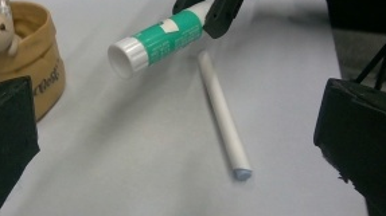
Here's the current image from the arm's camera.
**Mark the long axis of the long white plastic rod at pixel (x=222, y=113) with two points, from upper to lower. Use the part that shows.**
(x=200, y=51) and (x=245, y=179)

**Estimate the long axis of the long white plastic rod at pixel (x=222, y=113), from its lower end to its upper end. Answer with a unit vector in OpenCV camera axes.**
[-0.19, -0.74, 0.65]

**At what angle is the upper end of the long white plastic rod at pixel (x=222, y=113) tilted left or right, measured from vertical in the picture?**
19° left

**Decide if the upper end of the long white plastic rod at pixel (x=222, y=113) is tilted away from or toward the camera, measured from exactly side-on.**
away from the camera

